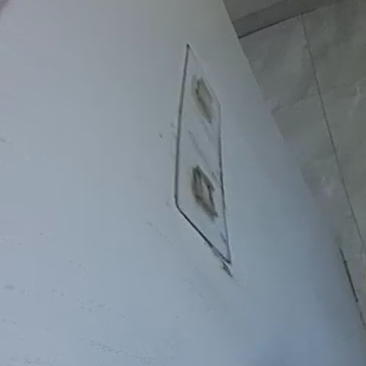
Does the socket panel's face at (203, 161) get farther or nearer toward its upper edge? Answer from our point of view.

Farther

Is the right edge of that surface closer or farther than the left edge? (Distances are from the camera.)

Farther

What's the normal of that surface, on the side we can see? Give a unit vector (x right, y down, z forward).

(0.85, -0.38, -0.36)

